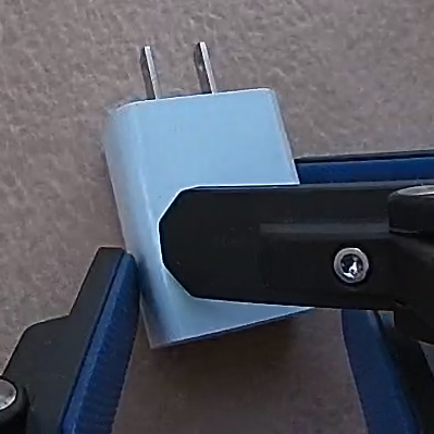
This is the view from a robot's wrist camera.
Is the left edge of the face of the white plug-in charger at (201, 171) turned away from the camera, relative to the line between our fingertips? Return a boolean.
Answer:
False
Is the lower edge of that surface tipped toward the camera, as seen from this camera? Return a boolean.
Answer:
True
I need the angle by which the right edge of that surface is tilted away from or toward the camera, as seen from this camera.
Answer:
12° away from the camera
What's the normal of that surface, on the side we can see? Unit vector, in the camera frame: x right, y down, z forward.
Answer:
(0.22, -0.22, -0.95)
